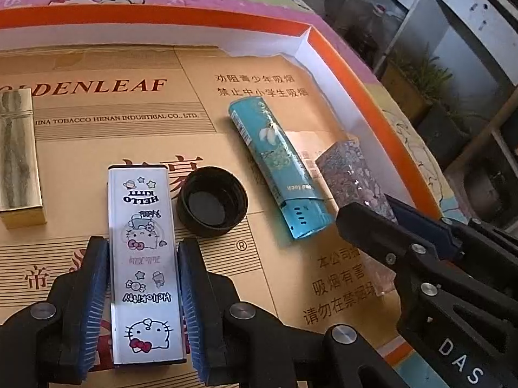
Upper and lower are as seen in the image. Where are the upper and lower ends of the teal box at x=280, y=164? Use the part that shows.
x=241, y=96 and x=315, y=233
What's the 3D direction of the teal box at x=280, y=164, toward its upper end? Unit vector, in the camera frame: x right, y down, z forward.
x=-0.43, y=-0.86, z=0.27
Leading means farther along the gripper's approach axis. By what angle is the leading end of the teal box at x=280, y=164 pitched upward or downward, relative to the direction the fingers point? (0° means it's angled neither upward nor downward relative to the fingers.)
44 degrees upward
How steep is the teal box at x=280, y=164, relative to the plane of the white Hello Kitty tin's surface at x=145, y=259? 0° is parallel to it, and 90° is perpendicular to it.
1 degree
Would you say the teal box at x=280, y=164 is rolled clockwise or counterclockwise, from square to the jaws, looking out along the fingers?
counterclockwise
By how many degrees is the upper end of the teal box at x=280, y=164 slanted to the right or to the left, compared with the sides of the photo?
28 degrees to the left
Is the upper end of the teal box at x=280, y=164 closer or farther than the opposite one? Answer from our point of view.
farther
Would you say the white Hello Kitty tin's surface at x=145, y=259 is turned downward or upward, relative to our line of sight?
upward
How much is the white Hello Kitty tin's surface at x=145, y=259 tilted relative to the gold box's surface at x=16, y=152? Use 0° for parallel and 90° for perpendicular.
6 degrees
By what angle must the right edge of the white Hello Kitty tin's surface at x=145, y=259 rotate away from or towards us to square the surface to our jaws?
turn it 4 degrees towards us
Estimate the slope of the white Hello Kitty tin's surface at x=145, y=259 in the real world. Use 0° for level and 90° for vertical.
7 degrees
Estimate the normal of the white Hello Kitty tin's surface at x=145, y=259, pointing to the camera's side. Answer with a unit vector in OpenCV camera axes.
x=0.38, y=-0.43, z=-0.82
